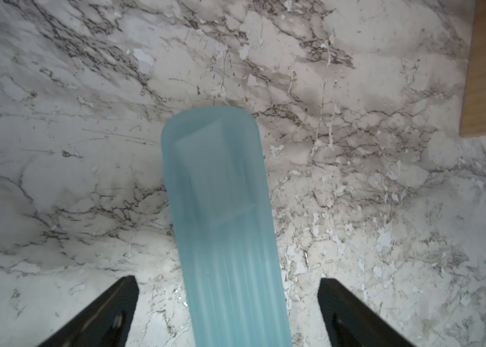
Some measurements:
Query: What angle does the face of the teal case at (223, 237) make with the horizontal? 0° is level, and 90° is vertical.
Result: 1°.
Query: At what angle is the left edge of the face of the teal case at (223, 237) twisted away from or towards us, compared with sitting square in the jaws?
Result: Towards by 19°.
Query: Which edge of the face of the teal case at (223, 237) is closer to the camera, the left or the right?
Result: Left.
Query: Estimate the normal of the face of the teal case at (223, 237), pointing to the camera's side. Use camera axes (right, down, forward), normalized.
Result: x=0.40, y=-0.01, z=-0.92
